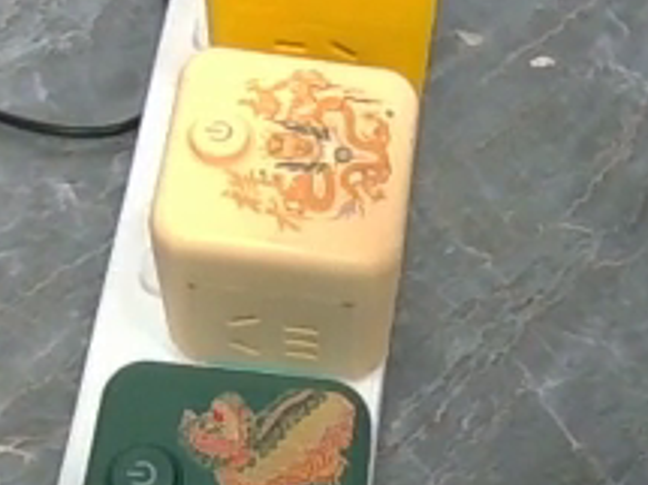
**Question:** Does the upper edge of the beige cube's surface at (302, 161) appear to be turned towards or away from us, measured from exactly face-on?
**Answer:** Away.

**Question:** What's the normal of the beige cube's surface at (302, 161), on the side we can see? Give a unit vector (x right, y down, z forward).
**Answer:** (0.02, -0.54, -0.84)

